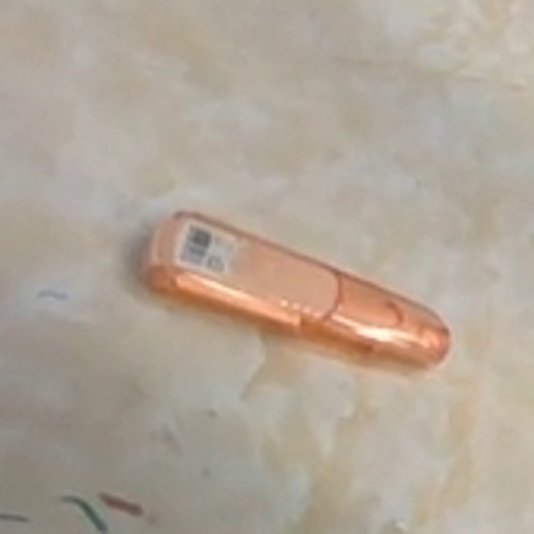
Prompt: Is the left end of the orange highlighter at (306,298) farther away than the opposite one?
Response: Nope.

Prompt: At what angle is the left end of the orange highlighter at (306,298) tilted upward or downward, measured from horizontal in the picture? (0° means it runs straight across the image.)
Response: Upward by 19 degrees.

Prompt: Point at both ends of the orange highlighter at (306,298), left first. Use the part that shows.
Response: (149,243) and (450,348)

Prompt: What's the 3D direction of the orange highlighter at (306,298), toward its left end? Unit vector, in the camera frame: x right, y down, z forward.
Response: (-0.91, -0.37, -0.20)

